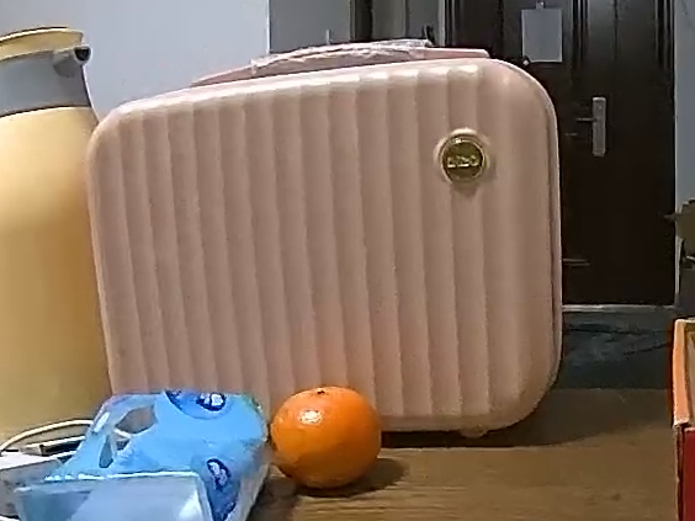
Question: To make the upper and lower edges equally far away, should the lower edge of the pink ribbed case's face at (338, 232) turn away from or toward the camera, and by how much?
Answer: turn it 6 degrees toward the camera

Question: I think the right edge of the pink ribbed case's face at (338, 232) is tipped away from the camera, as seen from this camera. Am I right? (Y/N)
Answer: N

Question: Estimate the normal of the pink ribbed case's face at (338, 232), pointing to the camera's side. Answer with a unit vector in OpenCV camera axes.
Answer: (-0.27, 0.13, -0.95)

